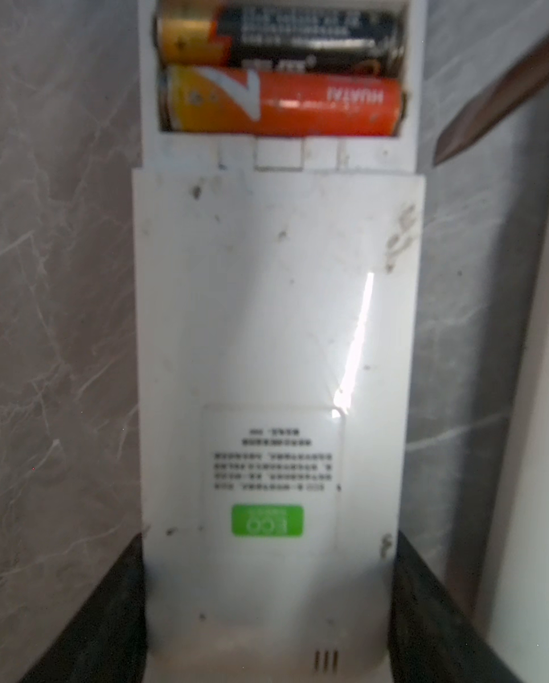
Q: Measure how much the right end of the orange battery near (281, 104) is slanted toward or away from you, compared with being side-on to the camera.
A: away by 1 degree
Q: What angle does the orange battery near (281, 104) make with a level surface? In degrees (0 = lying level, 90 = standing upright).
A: 22 degrees
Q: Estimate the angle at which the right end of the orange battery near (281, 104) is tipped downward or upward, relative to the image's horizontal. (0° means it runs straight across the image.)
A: down by 2 degrees
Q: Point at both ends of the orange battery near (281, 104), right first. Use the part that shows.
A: (403, 109) and (159, 99)
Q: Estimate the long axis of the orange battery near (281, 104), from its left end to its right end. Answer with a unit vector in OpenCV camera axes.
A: (1.00, 0.04, 0.02)
